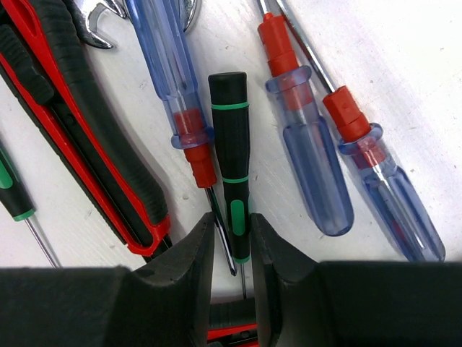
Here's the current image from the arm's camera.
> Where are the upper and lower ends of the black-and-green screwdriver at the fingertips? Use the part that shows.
226,73 and 244,297
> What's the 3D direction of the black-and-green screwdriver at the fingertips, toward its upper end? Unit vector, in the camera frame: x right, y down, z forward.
x=-0.08, y=-0.92, z=-0.38
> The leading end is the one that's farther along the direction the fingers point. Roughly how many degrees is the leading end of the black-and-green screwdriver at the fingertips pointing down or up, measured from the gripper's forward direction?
Up by 64°
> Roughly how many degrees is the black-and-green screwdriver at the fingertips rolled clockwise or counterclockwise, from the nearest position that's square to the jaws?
Counterclockwise by 4°
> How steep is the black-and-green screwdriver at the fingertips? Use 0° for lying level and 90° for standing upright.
5°
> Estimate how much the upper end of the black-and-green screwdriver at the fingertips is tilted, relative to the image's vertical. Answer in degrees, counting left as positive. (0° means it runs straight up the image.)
5
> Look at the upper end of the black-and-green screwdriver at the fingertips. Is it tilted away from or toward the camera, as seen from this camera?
Toward
